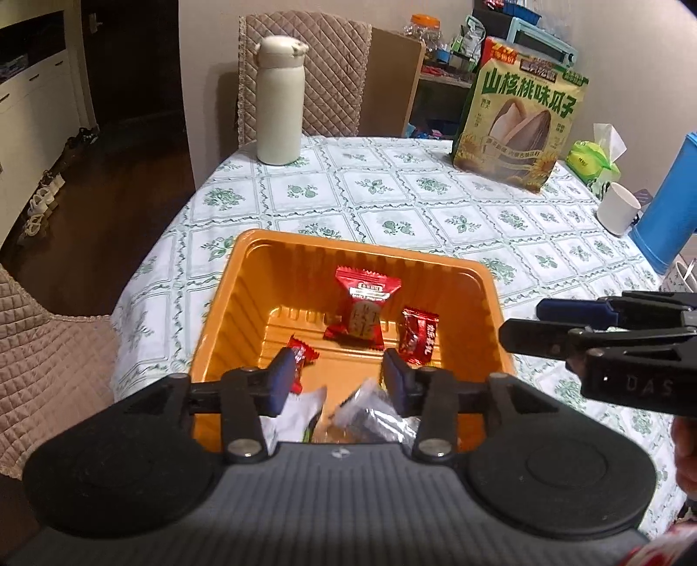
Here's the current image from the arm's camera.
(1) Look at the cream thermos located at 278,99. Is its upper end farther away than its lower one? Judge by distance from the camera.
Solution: No.
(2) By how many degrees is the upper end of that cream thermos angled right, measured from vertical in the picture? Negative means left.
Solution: 0
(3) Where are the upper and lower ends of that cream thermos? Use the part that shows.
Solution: 279,35 and 279,165
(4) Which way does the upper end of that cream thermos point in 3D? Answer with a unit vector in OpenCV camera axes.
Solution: [0.10, -0.64, -0.77]
